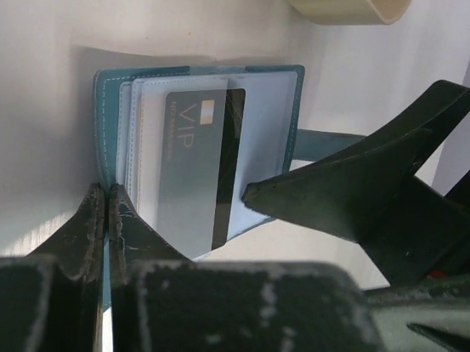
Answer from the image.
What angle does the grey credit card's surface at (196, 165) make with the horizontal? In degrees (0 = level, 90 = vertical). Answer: 0°
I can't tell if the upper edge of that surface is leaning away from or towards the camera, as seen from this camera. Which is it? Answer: towards
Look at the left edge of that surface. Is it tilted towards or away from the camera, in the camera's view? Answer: towards
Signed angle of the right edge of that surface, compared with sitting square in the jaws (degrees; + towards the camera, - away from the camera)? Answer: -37
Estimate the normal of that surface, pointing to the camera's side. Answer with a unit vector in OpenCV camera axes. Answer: [0.81, 0.27, -0.52]
